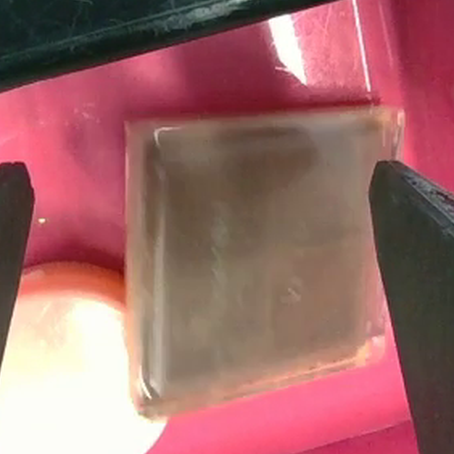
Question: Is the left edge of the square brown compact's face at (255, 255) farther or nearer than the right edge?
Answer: Nearer

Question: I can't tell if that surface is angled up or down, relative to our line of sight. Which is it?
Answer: Down

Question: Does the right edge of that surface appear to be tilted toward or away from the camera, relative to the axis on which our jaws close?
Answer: Away

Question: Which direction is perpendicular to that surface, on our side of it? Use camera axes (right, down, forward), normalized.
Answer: [0.27, 0.28, -0.92]

